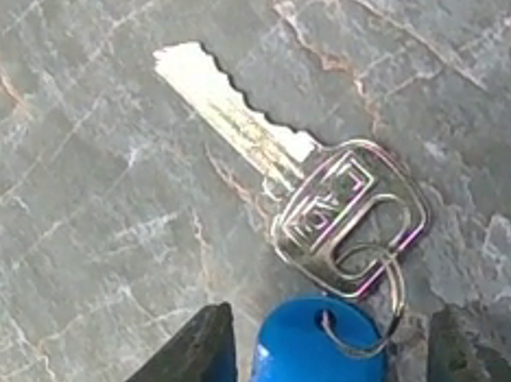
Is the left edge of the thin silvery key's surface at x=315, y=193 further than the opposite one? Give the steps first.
Normal (right, down, forward): (-0.35, 0.14, -0.92)
Result: Yes.
